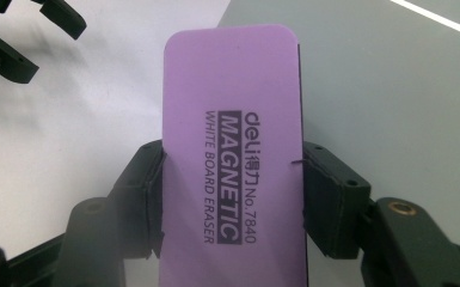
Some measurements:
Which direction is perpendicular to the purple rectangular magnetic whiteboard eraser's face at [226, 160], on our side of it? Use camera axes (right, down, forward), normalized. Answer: (-0.03, -0.12, -0.99)
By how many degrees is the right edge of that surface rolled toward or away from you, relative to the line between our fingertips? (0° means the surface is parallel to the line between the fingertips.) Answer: Toward by 8 deg
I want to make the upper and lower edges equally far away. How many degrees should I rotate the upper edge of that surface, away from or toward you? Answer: Turn it toward me by 3 deg
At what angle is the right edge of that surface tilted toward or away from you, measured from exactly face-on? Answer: Toward by 3 deg
